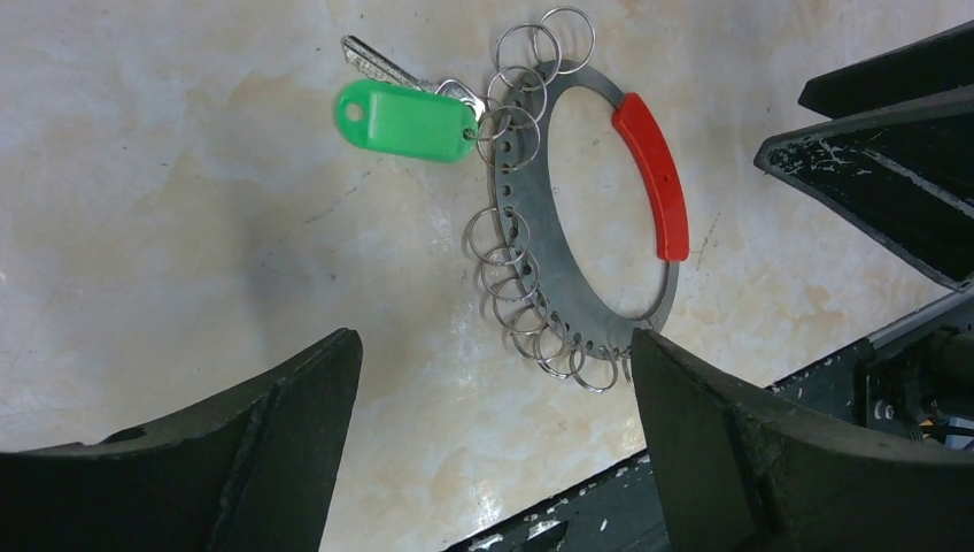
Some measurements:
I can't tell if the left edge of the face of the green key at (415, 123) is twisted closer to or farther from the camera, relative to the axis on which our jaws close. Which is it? closer
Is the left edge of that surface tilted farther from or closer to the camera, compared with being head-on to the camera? closer
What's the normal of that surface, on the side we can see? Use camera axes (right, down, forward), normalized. (0.43, 0.12, -0.89)
